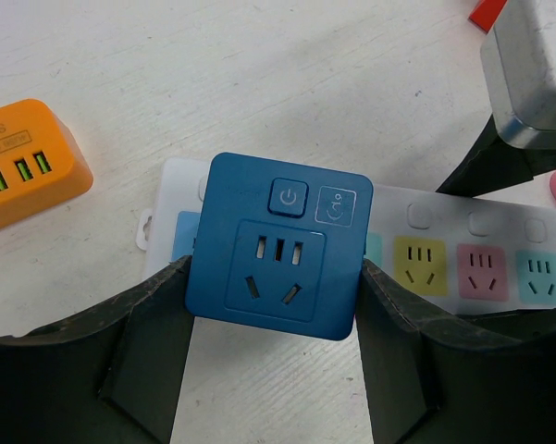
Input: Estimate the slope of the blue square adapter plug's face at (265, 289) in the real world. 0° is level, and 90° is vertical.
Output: 12 degrees
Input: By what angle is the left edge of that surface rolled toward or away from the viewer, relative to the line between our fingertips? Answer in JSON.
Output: {"direction": "toward", "degrees": 1}
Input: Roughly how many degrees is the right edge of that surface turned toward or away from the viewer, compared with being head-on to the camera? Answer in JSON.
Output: {"direction": "toward", "degrees": 3}
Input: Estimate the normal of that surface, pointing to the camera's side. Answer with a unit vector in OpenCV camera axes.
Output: [-0.02, -0.12, -0.99]
